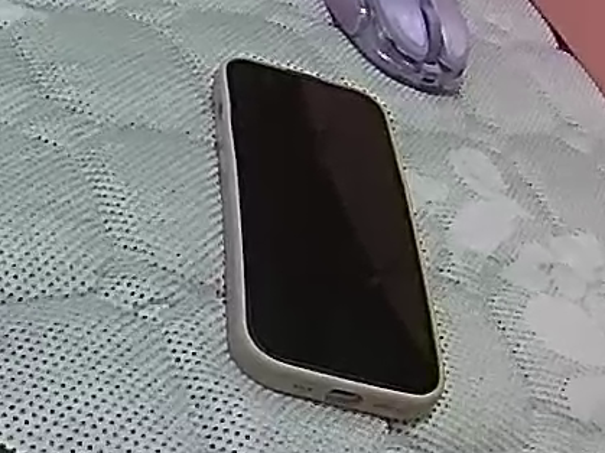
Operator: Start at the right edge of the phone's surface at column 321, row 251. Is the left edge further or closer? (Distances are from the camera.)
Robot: closer
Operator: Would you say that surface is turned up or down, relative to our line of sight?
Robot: up
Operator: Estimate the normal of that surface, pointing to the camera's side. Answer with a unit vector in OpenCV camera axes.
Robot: x=0.41, y=-0.70, z=-0.59
